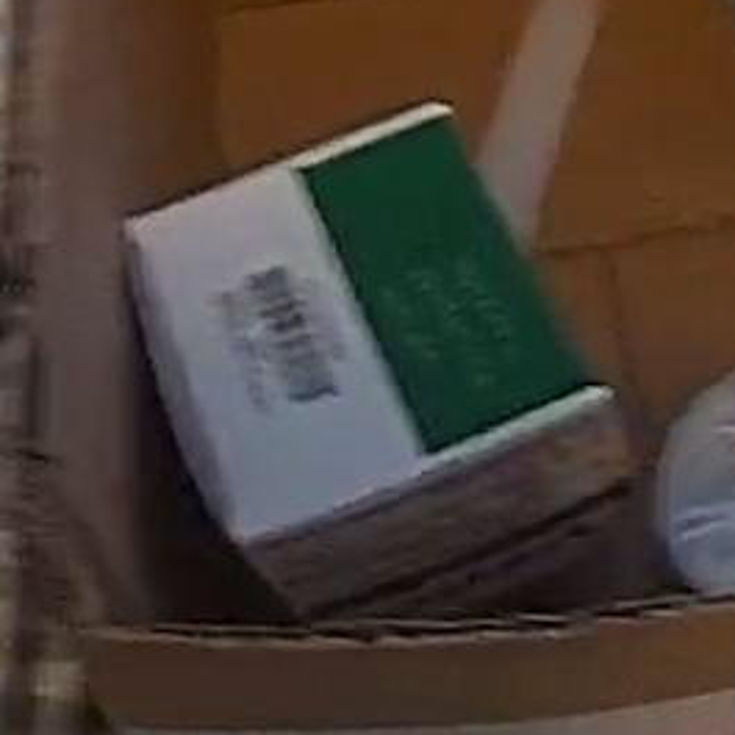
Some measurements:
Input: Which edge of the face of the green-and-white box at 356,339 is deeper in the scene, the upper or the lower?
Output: Upper.
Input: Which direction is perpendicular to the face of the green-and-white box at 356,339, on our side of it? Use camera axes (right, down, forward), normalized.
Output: [-0.22, -0.48, -0.85]
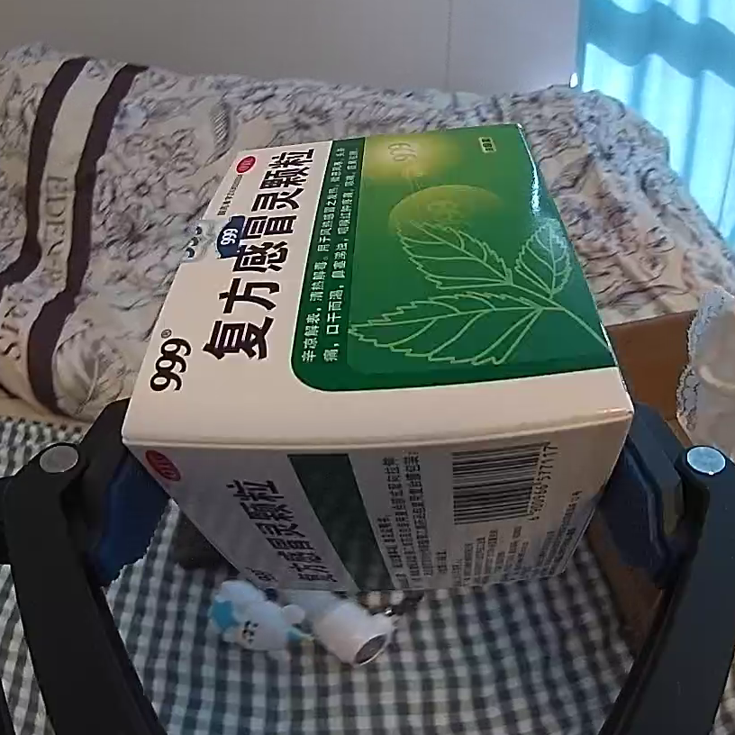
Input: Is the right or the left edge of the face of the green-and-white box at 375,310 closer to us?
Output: Right.
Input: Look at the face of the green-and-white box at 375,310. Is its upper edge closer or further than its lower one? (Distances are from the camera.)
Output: Further.
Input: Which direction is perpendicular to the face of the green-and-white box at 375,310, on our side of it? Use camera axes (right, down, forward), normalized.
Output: [-0.12, -0.59, -0.80]
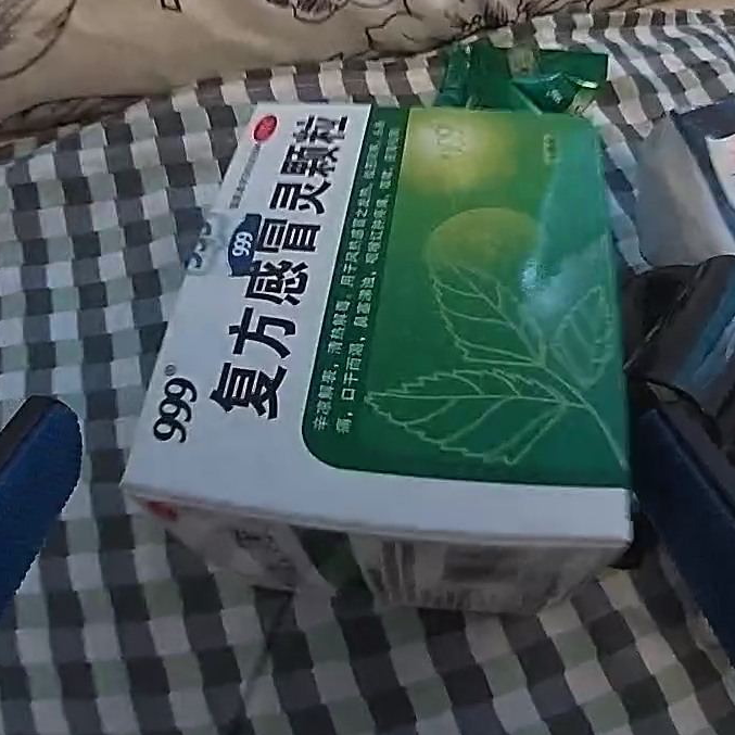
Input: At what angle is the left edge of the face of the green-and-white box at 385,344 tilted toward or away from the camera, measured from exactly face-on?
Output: Away by 2°.
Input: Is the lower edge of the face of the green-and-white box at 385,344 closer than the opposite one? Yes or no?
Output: Yes.
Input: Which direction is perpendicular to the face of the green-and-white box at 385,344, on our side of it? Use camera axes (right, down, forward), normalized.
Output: [-0.05, -0.45, -0.89]
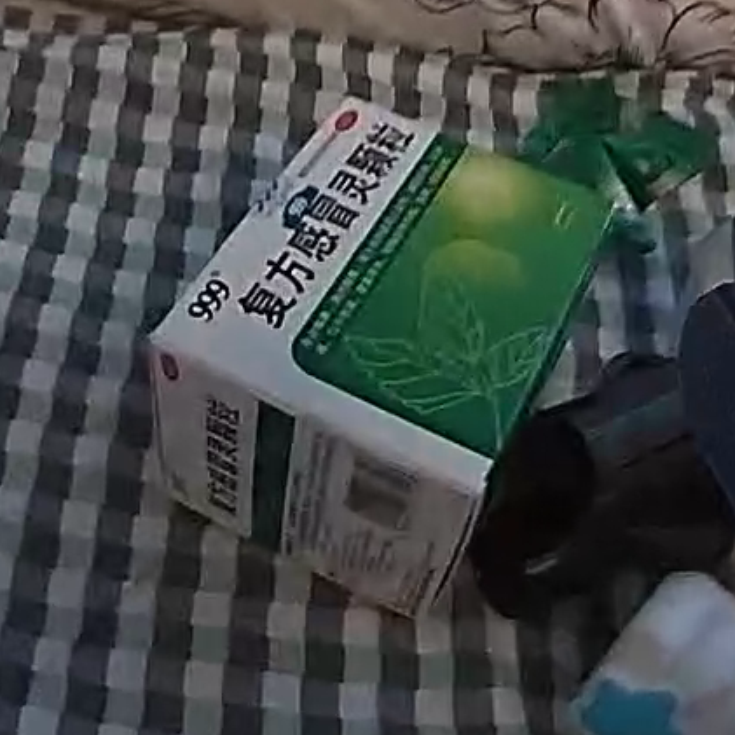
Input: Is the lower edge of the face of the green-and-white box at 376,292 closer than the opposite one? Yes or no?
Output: Yes.
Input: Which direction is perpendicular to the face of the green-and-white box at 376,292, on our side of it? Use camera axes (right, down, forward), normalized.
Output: [0.12, -0.53, -0.84]
